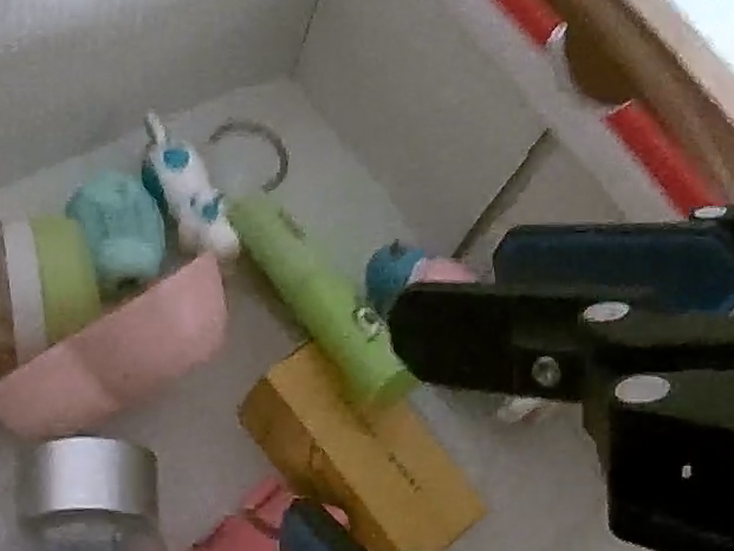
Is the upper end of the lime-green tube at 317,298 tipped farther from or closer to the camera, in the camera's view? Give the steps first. Ends: upper 240,193; lower 391,404
Axis, lower to upper (right, down, forward): x=-0.53, y=-0.69, z=0.49
Result: Farther
